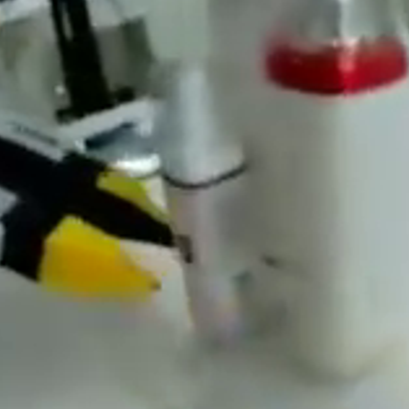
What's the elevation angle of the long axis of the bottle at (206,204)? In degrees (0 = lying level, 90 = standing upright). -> 88 degrees.
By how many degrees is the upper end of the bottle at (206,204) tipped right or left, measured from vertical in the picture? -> Left by 8 degrees.
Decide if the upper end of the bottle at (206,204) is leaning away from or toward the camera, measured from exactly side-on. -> Toward.
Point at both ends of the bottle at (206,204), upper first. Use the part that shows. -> (187,64) and (228,343)
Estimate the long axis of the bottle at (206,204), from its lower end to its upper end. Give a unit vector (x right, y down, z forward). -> (-0.13, -0.88, -0.46)
